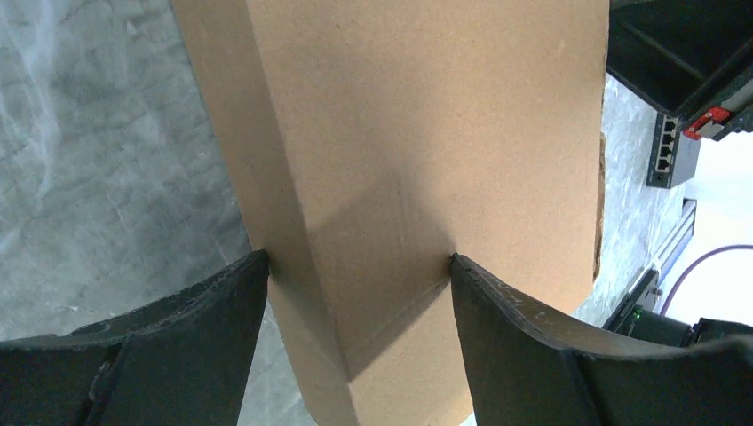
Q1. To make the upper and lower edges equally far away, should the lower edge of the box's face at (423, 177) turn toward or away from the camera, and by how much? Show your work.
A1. Normal (right, down, forward): (0.60, 0.19, -0.78)
Result: Turn it 10° toward the camera

